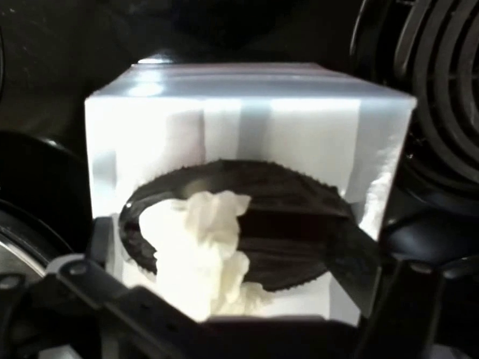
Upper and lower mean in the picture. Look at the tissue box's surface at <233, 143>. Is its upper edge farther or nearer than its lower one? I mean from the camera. Nearer.
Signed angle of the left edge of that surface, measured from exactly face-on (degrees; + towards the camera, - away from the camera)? 6
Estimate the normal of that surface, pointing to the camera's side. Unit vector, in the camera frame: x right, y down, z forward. (0.12, 0.39, -0.91)
